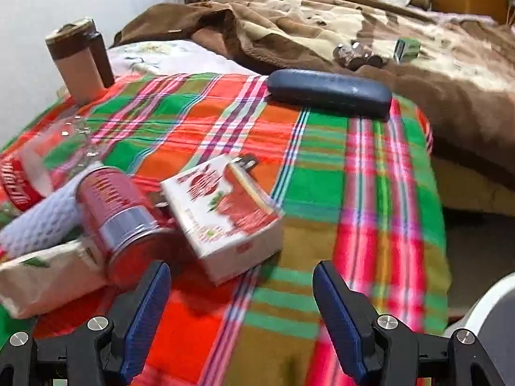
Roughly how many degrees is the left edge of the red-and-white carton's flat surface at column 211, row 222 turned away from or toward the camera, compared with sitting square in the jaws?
5° away.

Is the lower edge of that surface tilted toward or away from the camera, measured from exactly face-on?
Toward.

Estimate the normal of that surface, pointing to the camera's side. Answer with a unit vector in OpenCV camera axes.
x=-0.03, y=-0.70, z=-0.71

